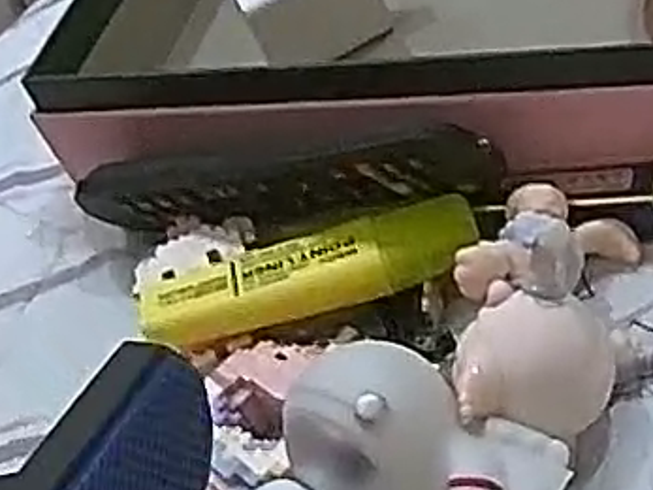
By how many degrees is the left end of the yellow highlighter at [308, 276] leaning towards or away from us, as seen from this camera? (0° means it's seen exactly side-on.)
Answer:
5 degrees away
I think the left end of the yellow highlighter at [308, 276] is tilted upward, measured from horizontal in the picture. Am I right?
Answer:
no
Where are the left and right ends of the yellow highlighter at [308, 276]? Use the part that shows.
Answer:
[137, 323] and [479, 226]
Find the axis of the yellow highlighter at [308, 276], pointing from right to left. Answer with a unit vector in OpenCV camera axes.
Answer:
(-0.96, 0.28, 0.07)
